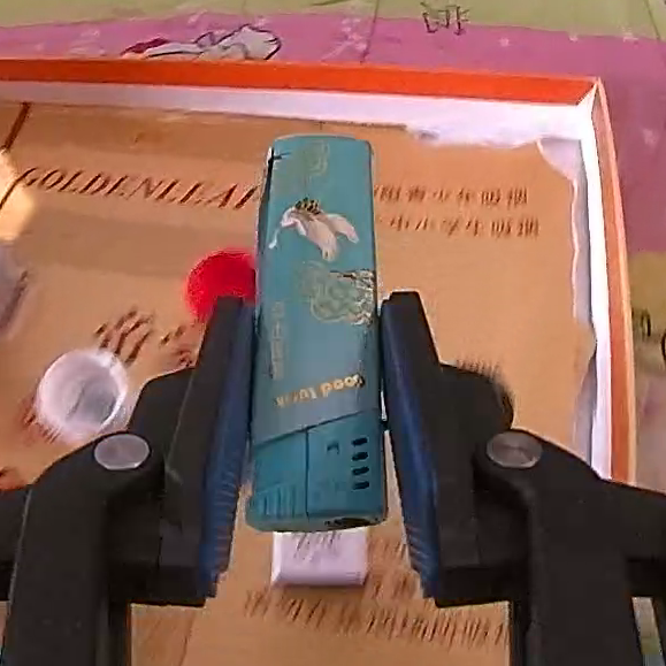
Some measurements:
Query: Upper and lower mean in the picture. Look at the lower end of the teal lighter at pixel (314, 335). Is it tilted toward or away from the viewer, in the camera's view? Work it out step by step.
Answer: Ends: lower (317, 532); upper (312, 136)
Axis, upper to lower (right, down, forward): (0.03, 0.91, -0.41)
Result: toward the viewer
